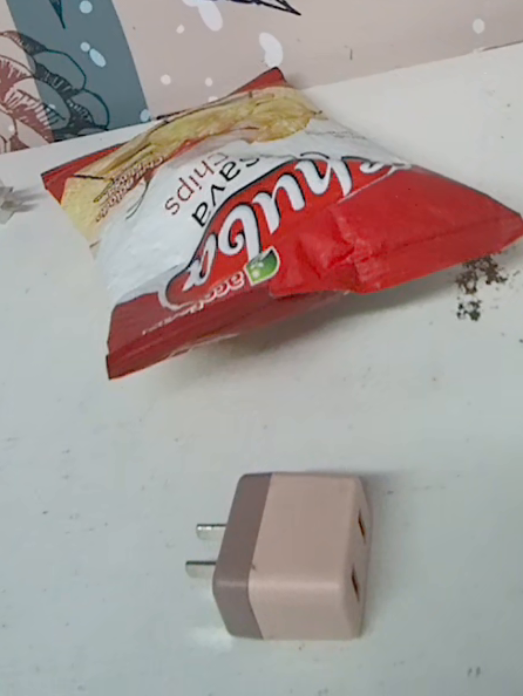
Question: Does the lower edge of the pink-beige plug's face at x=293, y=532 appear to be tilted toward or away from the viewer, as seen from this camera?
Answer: toward the viewer

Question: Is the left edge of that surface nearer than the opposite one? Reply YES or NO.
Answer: NO

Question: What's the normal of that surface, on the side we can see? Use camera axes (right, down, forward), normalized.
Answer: x=-0.25, y=-0.70, z=-0.67

